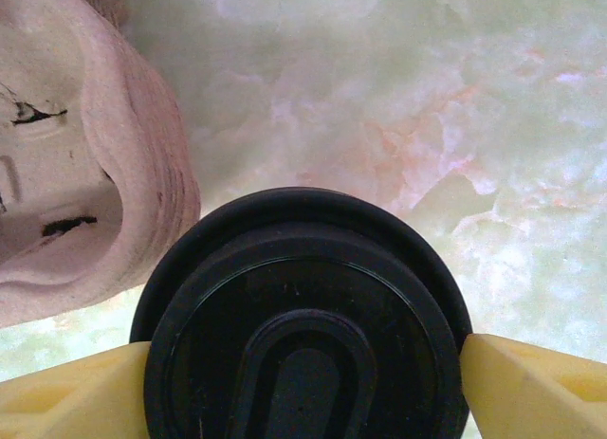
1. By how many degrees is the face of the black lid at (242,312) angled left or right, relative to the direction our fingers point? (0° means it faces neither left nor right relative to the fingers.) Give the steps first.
Normal (right, down, forward): [0.02, 0.03, -1.00]
Fingers: [0.01, -0.44, 0.90]
Result: Right by 2°.
